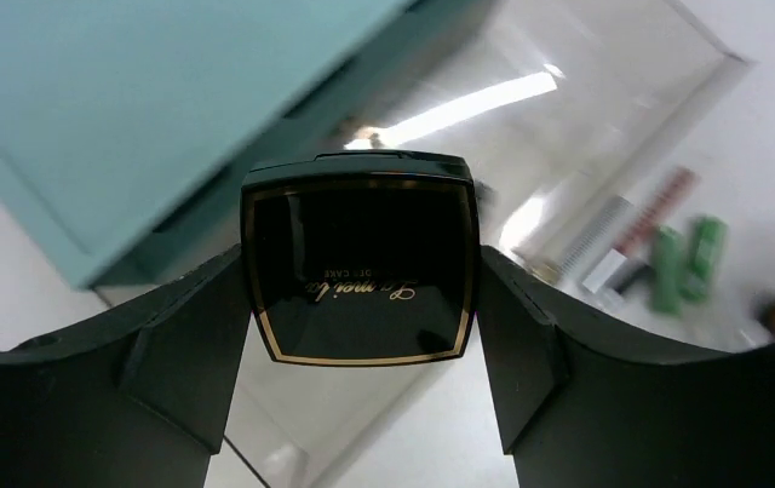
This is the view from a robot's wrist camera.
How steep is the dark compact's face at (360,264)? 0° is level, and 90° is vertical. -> 28 degrees
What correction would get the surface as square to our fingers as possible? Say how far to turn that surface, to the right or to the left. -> turn it 1 degree to the left
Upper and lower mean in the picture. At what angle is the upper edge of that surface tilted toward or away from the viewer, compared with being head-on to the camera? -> 27 degrees toward the viewer
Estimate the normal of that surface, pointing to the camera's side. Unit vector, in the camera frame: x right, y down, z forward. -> [0.01, 0.41, -0.91]
